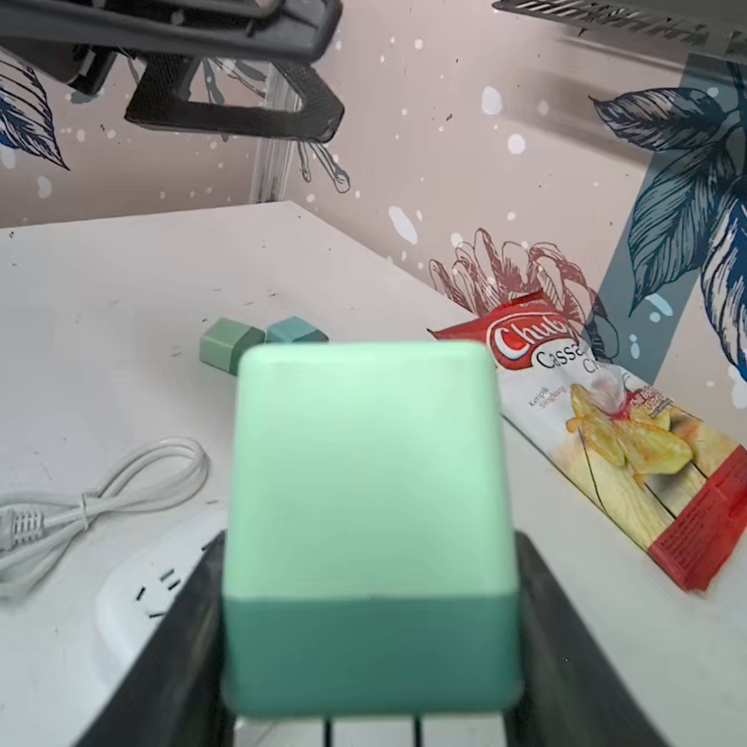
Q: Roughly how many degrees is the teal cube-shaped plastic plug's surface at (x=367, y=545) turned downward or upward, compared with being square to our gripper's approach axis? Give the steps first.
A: Normal (right, down, forward): [0.04, -0.01, -1.00]
Fingers: [-0.01, -0.64, 0.77]
Result: Upward by 40°.
